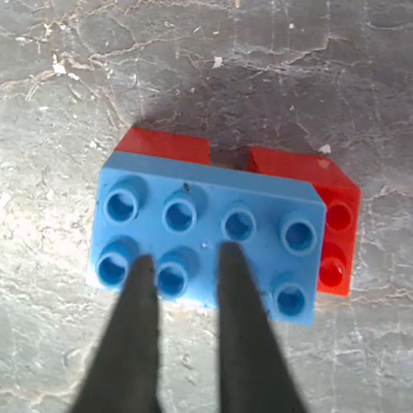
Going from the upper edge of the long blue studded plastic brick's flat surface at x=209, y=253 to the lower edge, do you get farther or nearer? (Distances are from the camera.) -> farther
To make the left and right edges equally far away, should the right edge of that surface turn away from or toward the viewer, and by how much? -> turn it toward the viewer by 1°
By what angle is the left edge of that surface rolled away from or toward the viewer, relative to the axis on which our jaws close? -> away from the viewer by 1°
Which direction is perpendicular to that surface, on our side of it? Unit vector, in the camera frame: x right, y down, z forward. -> [0.02, 0.37, -0.93]
